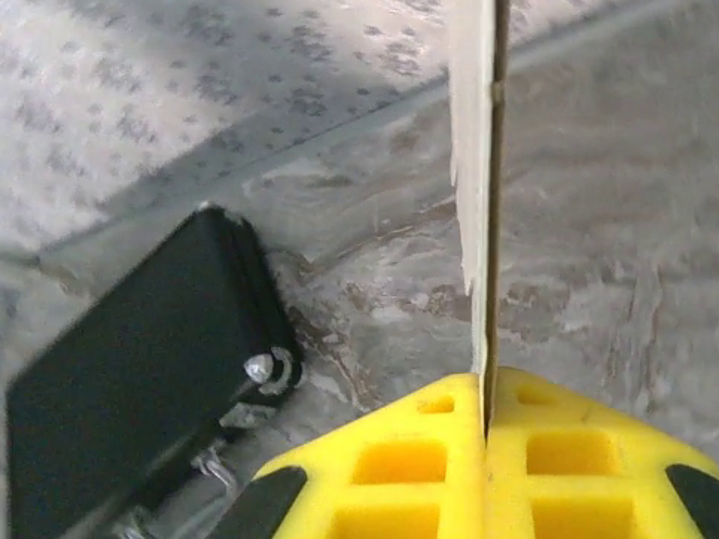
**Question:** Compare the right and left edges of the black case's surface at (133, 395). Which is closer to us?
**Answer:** right

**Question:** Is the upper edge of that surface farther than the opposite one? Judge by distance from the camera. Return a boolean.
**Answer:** true

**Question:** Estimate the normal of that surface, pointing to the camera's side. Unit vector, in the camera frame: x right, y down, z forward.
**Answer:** [-0.59, -0.28, -0.76]

